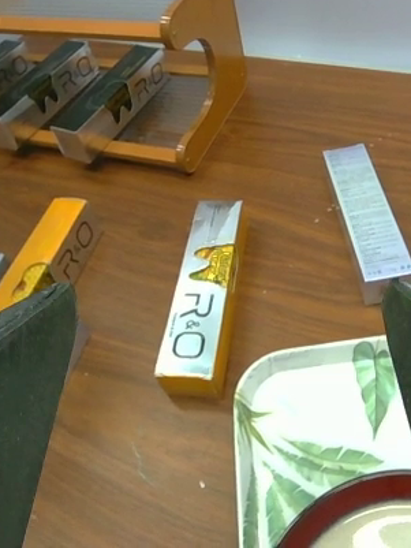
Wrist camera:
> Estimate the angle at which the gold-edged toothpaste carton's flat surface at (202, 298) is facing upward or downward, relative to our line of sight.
upward by 33°
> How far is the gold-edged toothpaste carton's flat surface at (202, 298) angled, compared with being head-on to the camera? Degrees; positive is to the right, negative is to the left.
-15
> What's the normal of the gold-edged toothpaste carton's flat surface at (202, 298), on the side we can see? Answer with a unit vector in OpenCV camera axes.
[-0.21, -0.57, -0.79]
